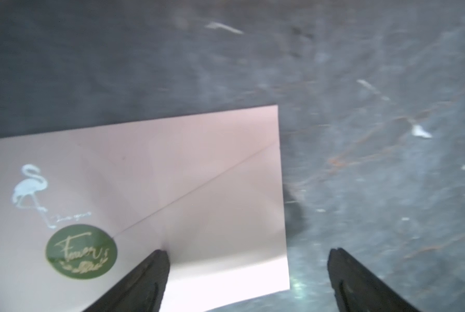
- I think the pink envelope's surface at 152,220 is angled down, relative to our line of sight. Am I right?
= yep
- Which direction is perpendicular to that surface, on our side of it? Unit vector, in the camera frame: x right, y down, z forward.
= x=0.11, y=0.23, z=-0.97
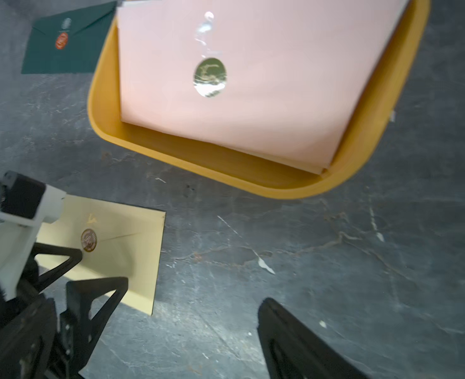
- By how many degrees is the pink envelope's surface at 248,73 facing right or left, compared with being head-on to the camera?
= left by 14°
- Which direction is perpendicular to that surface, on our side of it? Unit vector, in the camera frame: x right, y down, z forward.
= x=-0.29, y=0.35, z=-0.89
